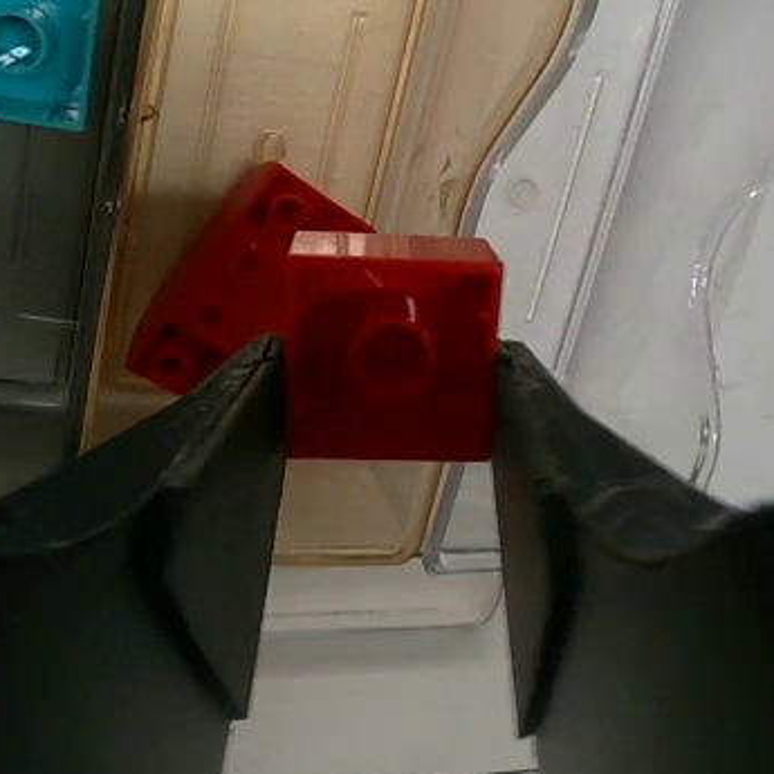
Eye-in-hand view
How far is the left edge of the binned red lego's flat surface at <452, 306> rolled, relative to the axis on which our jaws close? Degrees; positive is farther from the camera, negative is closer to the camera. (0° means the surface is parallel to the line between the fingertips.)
1
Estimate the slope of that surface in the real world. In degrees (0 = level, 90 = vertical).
21°.
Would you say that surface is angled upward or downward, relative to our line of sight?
Down.
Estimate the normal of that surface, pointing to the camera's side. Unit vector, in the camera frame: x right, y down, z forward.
(-0.06, 0.38, -0.92)
